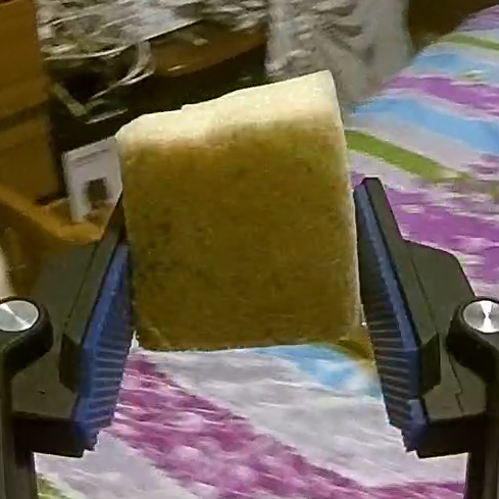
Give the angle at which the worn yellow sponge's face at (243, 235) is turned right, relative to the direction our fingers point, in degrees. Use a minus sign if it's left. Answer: -7
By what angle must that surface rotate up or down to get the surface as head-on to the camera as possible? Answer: Turn it up by 9°.
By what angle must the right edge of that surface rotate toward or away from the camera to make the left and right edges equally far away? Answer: Turn it away from the camera by 7°.
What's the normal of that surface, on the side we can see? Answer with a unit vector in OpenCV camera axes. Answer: x=-0.12, y=0.18, z=-0.98
